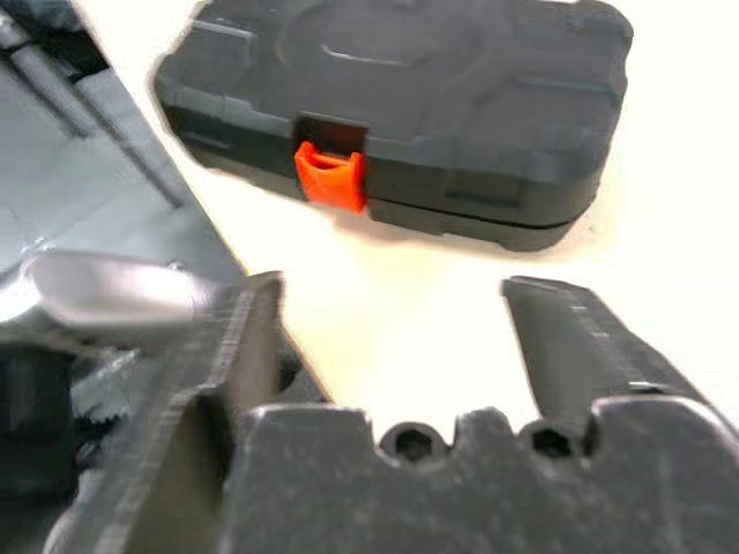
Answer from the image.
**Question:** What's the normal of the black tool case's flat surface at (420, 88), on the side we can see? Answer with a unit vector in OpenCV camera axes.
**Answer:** [-0.10, -0.44, -0.89]

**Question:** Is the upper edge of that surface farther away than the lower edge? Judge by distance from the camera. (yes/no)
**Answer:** yes

